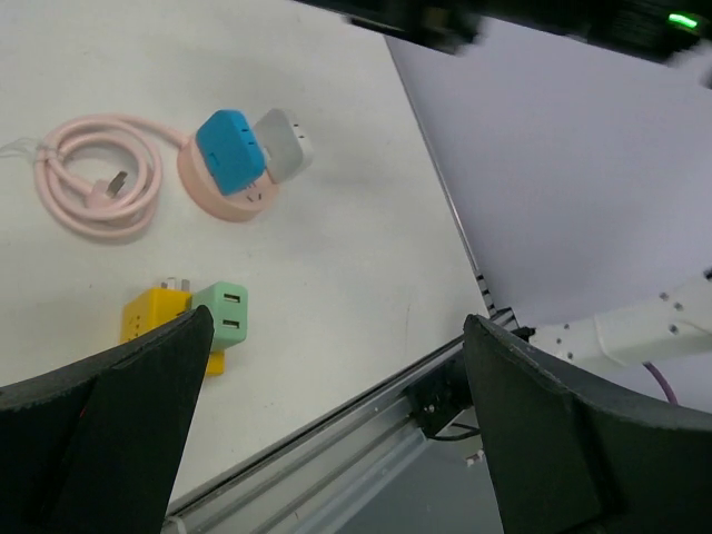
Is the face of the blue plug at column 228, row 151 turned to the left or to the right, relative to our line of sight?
to the left
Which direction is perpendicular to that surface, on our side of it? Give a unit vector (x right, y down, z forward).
(-0.51, 0.29, -0.81)
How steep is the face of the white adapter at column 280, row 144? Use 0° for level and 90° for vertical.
87 degrees
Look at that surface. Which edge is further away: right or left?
the left edge
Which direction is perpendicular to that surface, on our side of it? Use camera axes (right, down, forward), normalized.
(-0.60, 0.30, -0.74)
